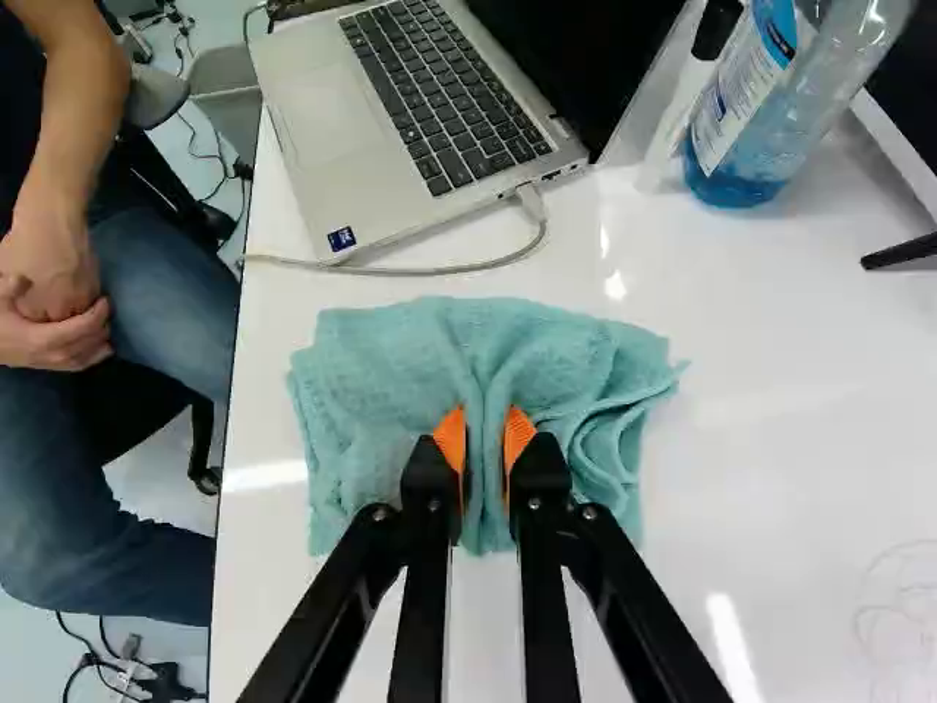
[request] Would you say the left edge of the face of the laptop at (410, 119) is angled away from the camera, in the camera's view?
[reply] yep
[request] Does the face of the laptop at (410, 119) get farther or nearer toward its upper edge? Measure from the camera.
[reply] farther
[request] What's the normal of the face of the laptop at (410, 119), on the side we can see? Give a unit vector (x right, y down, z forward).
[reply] x=-0.08, y=-0.38, z=-0.92
